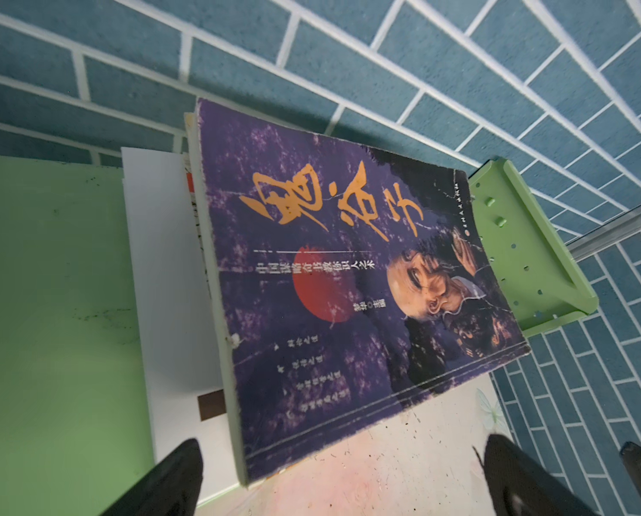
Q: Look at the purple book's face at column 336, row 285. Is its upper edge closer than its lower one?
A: no
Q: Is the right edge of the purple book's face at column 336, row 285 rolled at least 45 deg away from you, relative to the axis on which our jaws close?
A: no
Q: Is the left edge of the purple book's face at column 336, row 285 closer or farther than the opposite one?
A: closer
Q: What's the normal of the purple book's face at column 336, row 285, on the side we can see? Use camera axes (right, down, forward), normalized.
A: [0.47, -0.43, -0.77]
